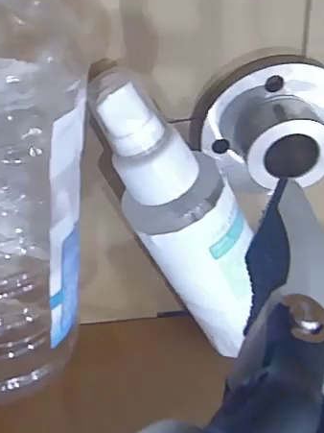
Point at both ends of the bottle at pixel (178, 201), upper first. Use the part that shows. (108, 70) and (255, 347)
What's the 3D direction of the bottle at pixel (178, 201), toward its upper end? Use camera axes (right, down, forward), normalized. [-0.42, -0.79, -0.46]
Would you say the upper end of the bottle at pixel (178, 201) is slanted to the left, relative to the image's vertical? Yep.
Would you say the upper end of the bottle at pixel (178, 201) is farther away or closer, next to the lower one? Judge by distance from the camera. Closer.
